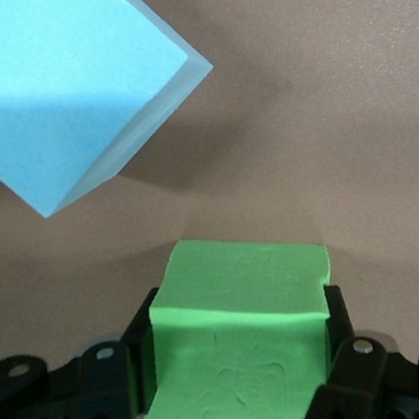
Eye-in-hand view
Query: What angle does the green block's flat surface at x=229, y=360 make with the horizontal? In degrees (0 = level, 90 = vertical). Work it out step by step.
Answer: Normal (right, down, forward): [-0.16, 0.17, -0.97]
Up: [-0.12, 0.28, -0.95]
Result: 7 deg
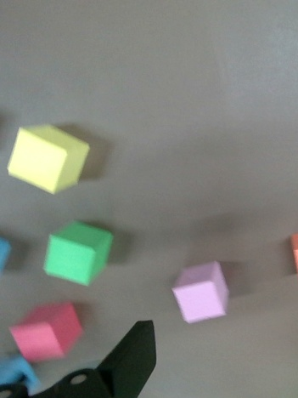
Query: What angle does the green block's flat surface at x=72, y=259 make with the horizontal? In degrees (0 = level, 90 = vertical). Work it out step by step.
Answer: Normal (right, down, forward): [-0.31, 0.28, -0.91]
Up: [-0.31, 0.29, -0.91]
Result: 1 deg
